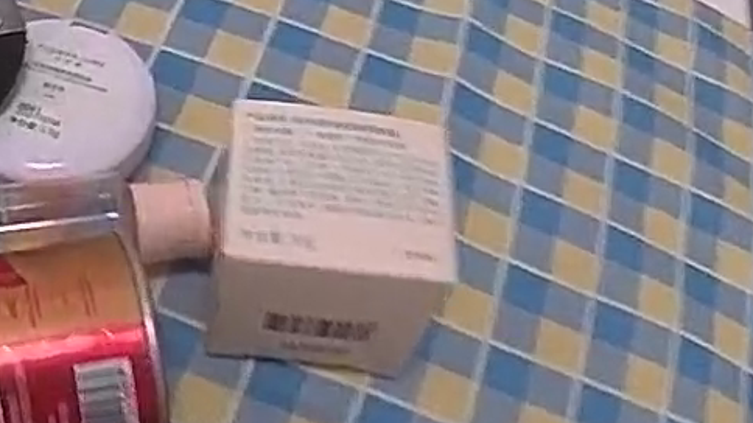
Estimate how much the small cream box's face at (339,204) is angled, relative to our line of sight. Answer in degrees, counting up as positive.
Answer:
31
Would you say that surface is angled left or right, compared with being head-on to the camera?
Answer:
Right
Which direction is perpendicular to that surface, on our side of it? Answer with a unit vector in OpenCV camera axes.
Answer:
[0.23, -0.49, -0.84]
